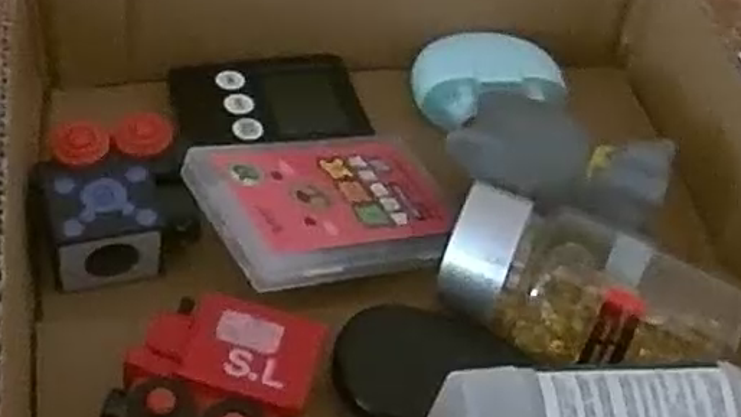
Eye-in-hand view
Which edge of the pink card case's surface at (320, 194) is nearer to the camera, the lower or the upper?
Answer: Lower.
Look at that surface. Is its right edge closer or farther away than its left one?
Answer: Farther away.
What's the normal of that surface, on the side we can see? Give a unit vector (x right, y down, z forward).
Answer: (0.34, -0.76, -0.55)
